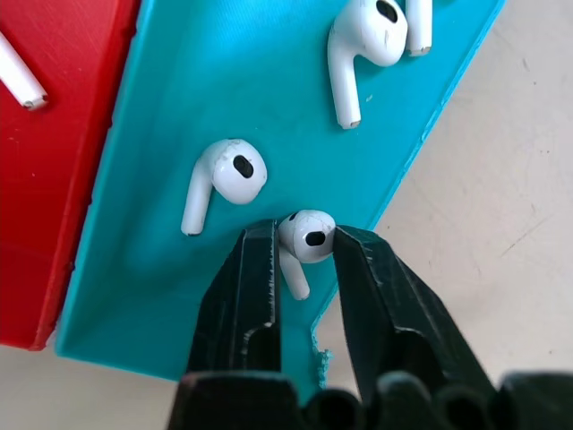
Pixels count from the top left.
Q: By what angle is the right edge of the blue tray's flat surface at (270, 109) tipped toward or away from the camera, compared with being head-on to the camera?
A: Away by 7°.
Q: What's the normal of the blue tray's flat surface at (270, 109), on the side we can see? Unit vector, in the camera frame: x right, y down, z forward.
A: [0.16, 0.37, -0.92]
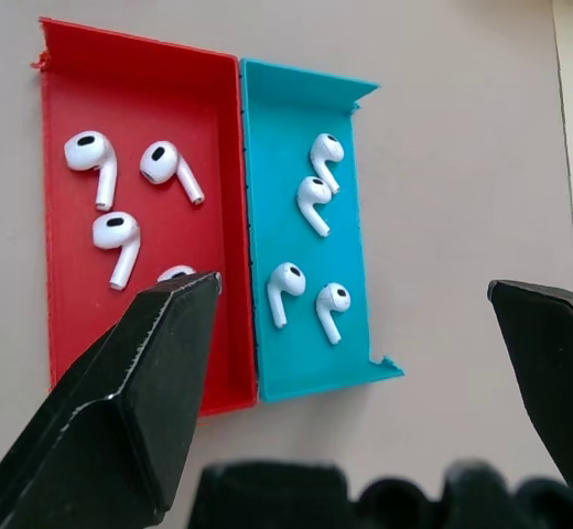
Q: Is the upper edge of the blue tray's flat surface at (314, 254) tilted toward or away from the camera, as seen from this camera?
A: Away.
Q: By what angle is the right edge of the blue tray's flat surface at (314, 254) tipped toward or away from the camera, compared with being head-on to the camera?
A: Away by 26°.
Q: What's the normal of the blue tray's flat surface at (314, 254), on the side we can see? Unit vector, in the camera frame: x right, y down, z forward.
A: [0.37, -0.11, -0.92]
